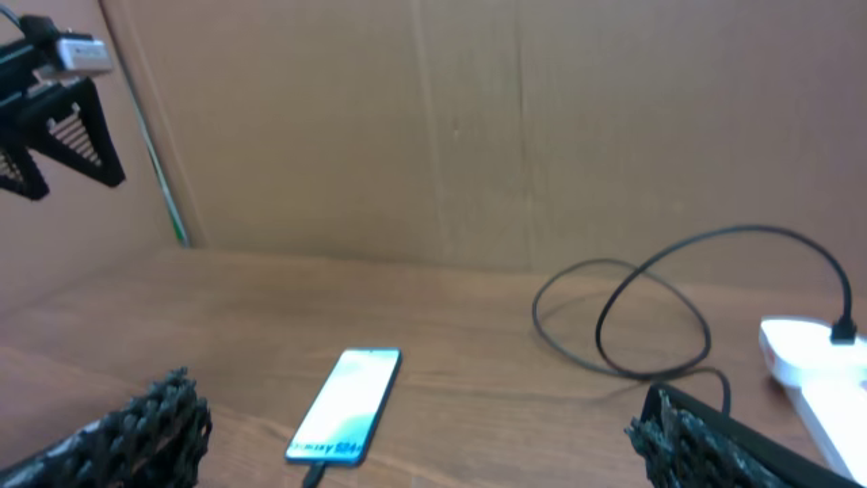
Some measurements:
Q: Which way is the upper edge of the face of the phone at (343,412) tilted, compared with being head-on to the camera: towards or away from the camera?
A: away from the camera
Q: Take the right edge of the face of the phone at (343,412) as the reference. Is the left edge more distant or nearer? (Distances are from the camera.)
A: more distant
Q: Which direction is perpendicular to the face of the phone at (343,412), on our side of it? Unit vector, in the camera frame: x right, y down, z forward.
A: [-0.16, -0.91, -0.37]
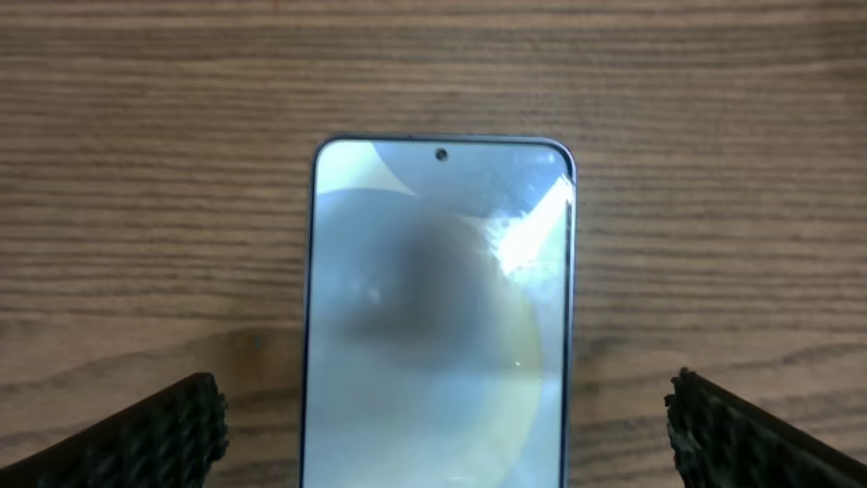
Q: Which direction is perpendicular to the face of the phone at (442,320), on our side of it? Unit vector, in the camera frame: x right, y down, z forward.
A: [-0.04, -0.07, -1.00]
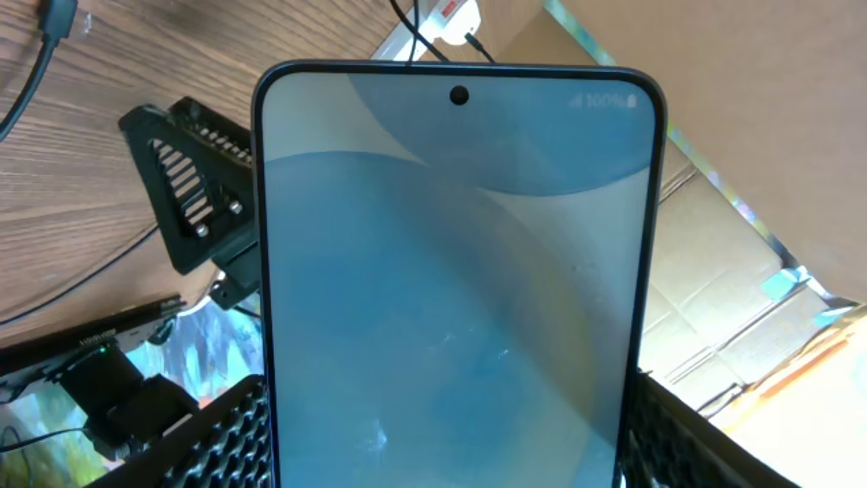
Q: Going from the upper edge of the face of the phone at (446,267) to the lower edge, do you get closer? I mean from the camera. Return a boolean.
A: false
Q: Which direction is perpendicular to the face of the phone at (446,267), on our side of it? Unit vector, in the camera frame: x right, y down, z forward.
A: [-0.03, 0.21, -0.98]
